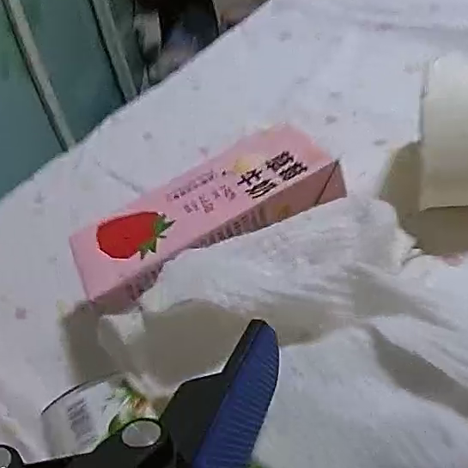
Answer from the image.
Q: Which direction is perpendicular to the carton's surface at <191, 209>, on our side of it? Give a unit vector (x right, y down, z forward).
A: (-0.28, -0.72, -0.63)
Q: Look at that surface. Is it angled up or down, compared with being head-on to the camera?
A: up
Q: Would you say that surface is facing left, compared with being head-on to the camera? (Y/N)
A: Y
